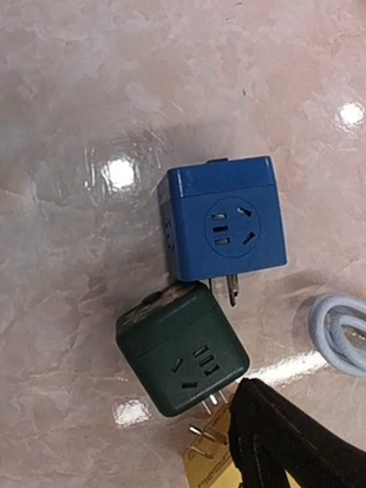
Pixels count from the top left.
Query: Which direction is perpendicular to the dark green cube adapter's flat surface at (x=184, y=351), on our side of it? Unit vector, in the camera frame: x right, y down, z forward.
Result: [0.17, 0.00, -0.99]
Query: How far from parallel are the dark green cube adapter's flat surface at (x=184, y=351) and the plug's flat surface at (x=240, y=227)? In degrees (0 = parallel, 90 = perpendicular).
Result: 1°
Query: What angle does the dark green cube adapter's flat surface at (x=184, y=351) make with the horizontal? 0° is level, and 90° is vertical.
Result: 1°
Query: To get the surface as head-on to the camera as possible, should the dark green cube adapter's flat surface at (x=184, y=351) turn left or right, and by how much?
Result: turn it 10° left
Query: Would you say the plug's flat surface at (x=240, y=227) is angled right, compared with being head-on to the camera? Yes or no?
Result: yes
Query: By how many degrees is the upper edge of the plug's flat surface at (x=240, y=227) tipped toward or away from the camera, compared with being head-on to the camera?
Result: 3° away
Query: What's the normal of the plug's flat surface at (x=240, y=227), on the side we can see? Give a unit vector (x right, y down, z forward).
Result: [0.16, -0.02, -0.99]
